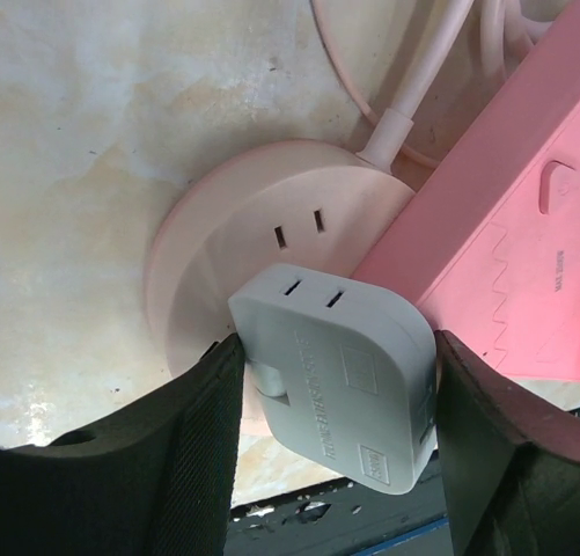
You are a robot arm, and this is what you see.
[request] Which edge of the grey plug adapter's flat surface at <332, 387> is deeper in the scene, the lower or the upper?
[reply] the lower edge
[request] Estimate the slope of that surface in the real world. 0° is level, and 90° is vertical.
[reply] 57°
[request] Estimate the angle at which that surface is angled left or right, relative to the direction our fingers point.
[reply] 28° left
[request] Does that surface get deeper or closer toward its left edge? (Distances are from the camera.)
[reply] deeper
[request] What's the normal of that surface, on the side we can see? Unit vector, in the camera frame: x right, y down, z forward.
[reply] (-0.54, 0.52, -0.66)
